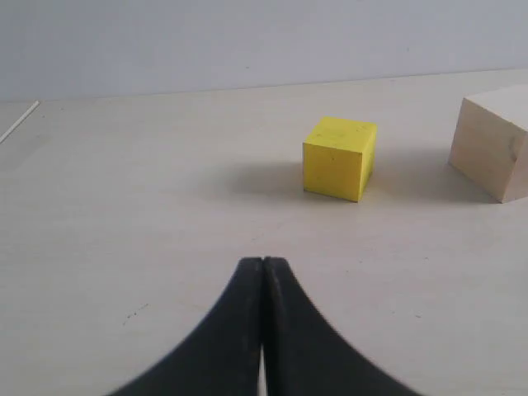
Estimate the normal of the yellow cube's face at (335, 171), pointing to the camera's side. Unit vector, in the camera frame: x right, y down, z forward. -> x=-0.42, y=0.59, z=-0.69
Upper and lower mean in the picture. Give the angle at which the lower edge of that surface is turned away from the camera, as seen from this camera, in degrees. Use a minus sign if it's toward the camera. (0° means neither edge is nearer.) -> 35
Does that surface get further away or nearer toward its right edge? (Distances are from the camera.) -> nearer
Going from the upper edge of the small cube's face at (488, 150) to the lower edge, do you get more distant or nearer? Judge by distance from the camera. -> more distant
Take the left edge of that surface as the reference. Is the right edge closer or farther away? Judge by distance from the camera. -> closer
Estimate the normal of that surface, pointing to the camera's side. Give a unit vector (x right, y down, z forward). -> x=-0.95, y=0.24, z=-0.20
